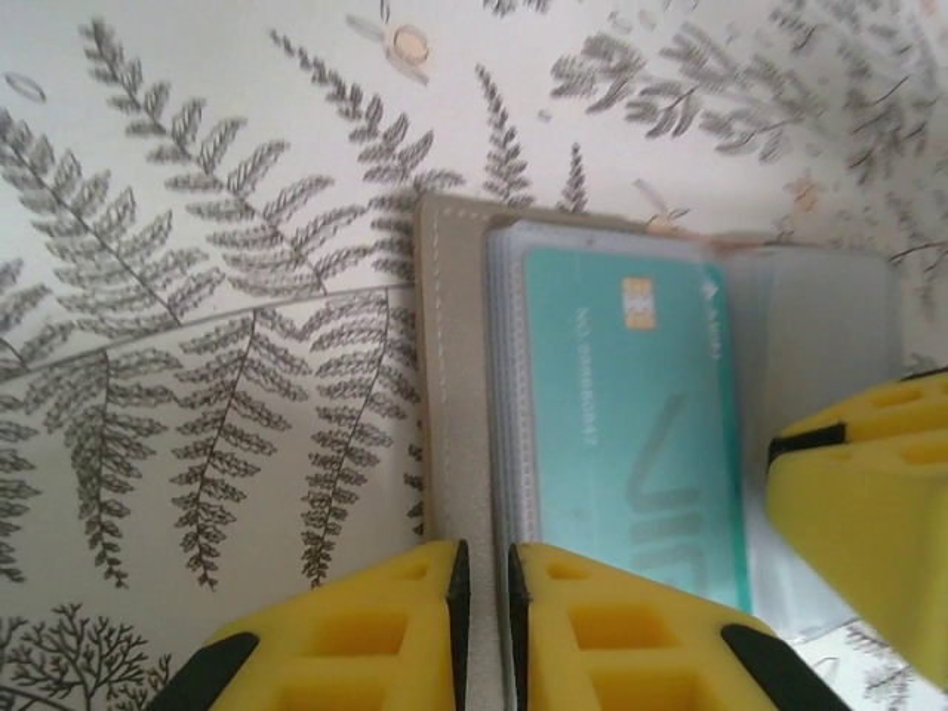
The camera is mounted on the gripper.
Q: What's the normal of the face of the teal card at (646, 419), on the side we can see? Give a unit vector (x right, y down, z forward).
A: (0.43, -0.11, -0.90)
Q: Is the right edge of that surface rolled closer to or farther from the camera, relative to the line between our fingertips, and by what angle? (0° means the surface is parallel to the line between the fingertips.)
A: farther by 27 degrees
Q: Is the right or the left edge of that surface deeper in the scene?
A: right
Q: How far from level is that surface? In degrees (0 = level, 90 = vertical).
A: 1 degree
